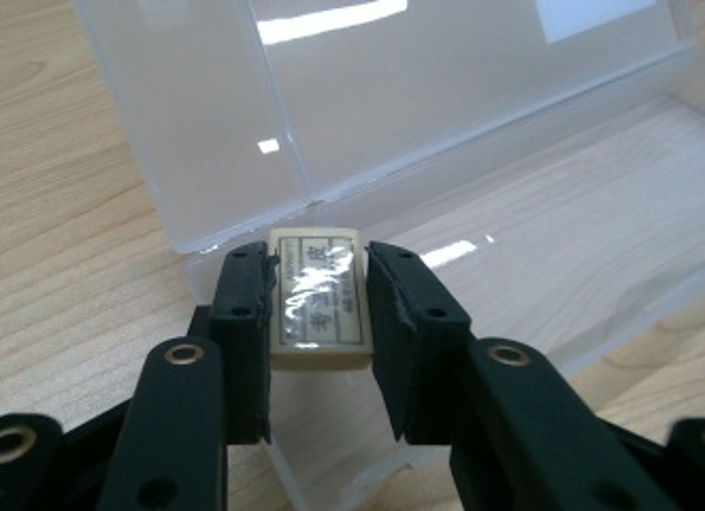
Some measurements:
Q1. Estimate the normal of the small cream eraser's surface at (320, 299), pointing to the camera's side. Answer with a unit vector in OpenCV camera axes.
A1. (0.18, -0.55, -0.82)

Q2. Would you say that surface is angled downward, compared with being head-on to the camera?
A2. No.

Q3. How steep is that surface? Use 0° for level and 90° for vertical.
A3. 4°.

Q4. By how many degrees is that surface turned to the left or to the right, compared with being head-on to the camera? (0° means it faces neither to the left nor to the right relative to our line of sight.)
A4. Right by 9°.

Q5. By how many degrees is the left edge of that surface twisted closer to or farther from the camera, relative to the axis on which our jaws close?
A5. Closer by 2°.

